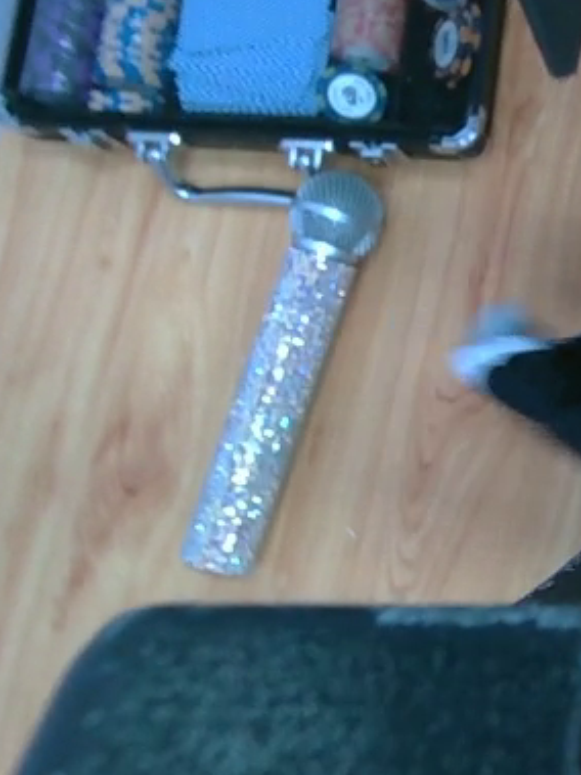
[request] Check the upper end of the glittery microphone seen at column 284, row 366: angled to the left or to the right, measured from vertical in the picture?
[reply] right
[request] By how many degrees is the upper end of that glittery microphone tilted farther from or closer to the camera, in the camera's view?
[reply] 5 degrees closer
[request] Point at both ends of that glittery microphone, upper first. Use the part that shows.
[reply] column 349, row 172 and column 215, row 573
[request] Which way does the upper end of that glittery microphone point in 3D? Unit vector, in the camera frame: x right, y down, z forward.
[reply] [0.28, -0.95, -0.10]
